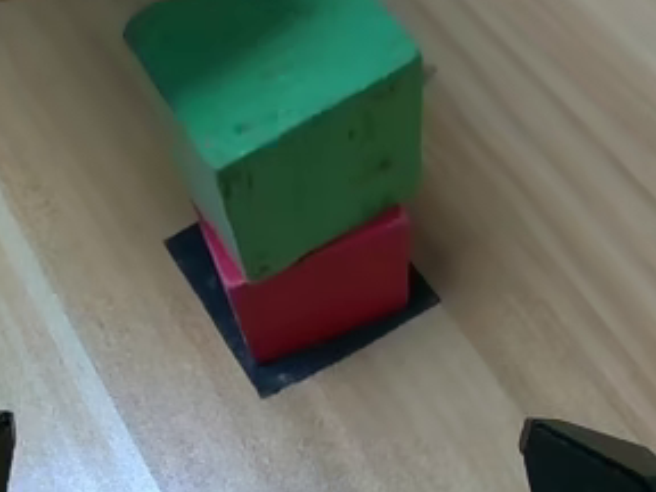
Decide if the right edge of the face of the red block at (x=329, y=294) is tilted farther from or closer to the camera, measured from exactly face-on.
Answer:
Farther
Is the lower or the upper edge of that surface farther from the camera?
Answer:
Lower
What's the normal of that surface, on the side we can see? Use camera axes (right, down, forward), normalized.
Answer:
(0.36, 0.75, -0.55)
